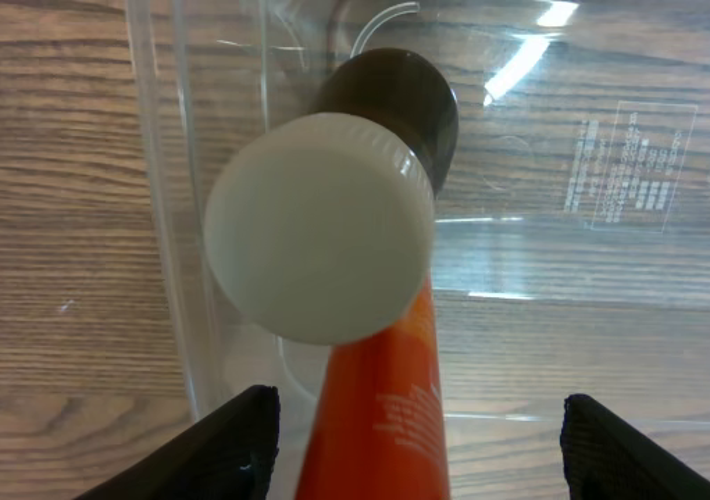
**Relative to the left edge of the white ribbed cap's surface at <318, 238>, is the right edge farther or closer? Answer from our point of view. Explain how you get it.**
Normal (right, down, forward): x=-0.14, y=0.34, z=-0.93
Result: closer

